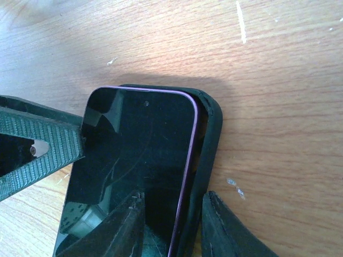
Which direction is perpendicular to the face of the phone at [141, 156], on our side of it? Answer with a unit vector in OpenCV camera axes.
x=-0.50, y=-0.13, z=-0.85
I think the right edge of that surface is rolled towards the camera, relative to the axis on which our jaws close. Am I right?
Yes
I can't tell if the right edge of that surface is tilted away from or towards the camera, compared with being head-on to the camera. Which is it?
Towards the camera
